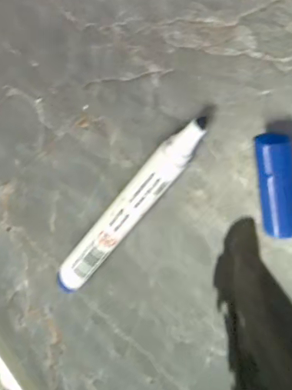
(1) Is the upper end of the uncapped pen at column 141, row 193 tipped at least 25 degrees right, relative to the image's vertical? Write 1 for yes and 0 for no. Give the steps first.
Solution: Ends: upper column 213, row 107; lower column 62, row 287
Result: 1
